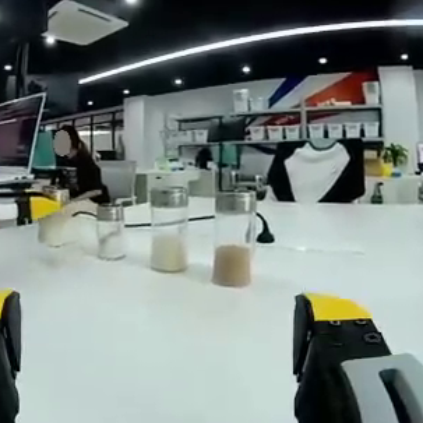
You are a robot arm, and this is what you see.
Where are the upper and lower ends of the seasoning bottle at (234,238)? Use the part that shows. (238,190) and (229,286)
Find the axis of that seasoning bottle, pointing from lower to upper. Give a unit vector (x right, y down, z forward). (0.05, -0.98, -0.18)
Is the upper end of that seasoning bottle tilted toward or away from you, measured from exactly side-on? toward me
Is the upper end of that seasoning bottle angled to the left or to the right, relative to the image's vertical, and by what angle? 5 degrees to the right
